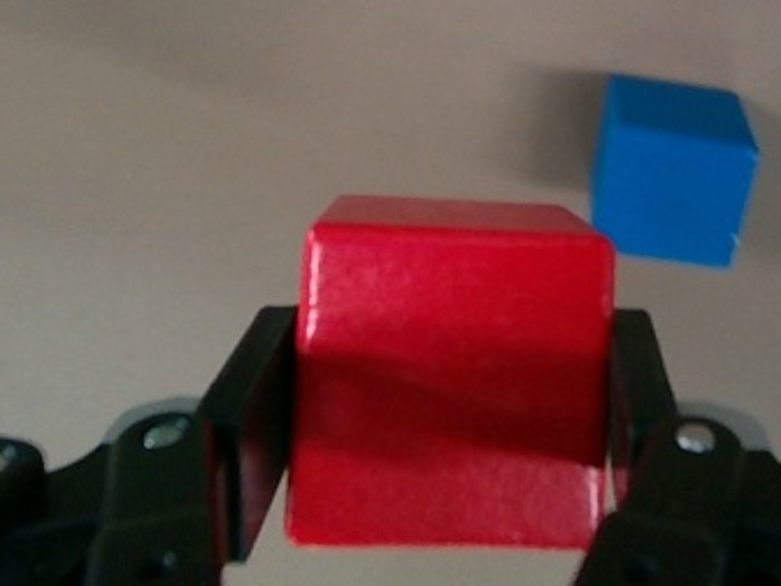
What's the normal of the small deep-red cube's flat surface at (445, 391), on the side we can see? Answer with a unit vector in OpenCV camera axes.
x=-0.09, y=0.23, z=-0.97
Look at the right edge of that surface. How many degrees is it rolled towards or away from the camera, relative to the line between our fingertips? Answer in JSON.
{"direction": "away", "degrees": 2}
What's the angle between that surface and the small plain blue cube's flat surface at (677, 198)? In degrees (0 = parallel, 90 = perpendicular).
23°
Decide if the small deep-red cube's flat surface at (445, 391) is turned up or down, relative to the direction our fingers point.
up
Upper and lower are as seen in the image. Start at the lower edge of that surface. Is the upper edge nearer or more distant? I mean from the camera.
nearer
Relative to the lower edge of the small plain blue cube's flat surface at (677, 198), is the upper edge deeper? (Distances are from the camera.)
no
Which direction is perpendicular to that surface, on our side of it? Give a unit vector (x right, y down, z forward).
x=-0.22, y=0.56, z=-0.80
